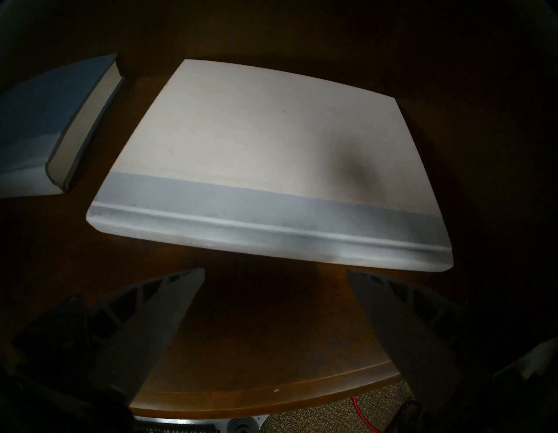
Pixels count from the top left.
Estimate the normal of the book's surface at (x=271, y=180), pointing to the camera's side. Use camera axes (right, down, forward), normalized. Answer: x=0.15, y=-0.46, z=-0.87
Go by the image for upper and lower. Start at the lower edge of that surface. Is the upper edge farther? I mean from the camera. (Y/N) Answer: Y
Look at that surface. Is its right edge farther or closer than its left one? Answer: Farther.
